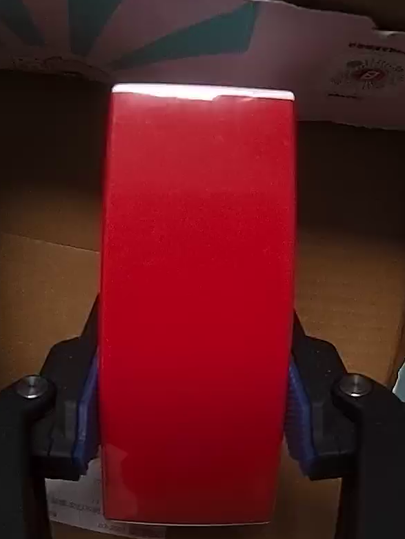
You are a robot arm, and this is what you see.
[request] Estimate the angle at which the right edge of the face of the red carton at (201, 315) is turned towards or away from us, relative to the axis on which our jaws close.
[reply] 0°
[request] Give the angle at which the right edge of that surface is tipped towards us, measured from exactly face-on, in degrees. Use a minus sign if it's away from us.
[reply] -2
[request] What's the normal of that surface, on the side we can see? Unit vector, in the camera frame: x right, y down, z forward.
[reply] (0.04, 0.07, -1.00)
